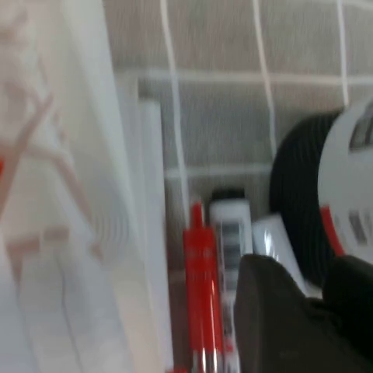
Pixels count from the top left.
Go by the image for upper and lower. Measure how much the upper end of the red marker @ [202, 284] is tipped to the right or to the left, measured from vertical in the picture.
left by 4°
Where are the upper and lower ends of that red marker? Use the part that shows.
[195, 202] and [209, 372]
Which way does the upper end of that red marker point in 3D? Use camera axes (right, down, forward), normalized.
[-0.07, -0.97, 0.22]
